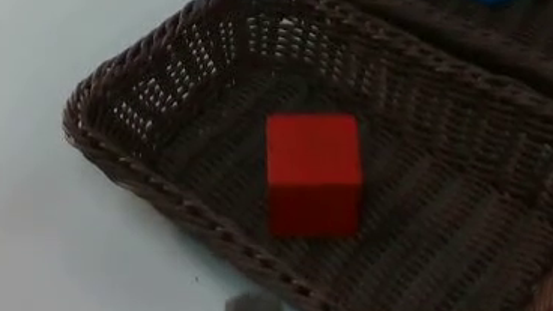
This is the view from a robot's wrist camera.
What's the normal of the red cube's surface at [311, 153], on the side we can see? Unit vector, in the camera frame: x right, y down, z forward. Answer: x=0.00, y=-0.65, z=-0.76
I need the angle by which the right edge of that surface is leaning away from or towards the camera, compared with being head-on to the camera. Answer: 2 degrees away.
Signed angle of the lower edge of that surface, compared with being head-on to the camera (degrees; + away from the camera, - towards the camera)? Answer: -40
